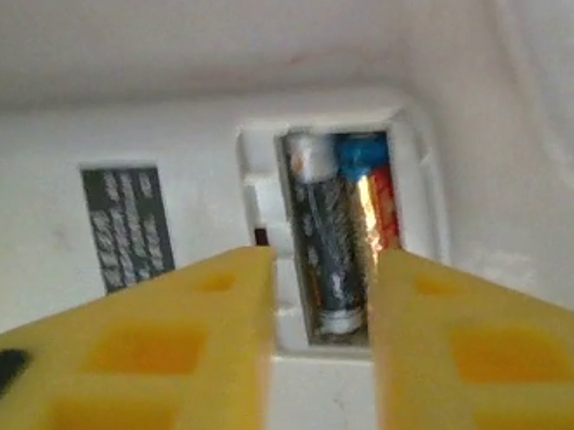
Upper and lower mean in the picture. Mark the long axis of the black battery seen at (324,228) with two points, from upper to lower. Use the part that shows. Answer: (305,129) and (345,334)
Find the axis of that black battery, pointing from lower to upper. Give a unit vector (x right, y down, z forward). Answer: x=-0.19, y=-0.90, z=-0.39
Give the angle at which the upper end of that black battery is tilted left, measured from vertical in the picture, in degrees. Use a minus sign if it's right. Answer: 11
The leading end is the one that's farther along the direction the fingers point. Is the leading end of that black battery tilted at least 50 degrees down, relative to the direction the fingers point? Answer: No
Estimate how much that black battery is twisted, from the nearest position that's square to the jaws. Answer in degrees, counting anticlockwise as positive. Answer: 11
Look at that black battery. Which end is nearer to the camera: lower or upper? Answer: Upper
